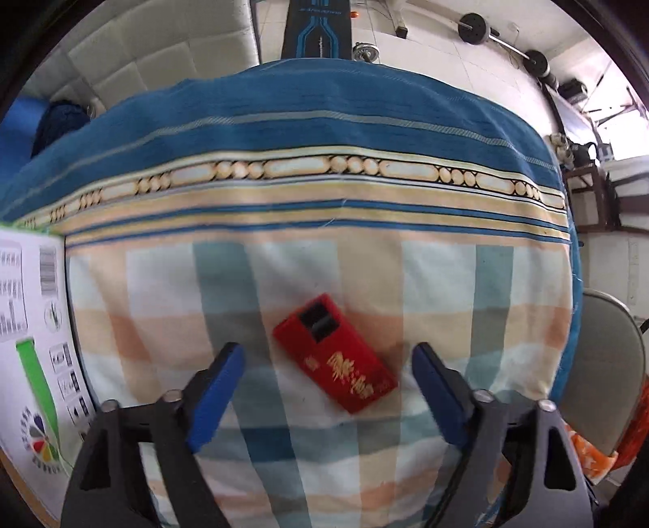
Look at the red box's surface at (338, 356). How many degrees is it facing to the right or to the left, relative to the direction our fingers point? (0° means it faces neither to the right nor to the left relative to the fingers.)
right by 4°
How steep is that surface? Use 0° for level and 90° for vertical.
1°
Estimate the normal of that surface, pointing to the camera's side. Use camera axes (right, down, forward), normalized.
x=0.08, y=0.07, z=-0.99
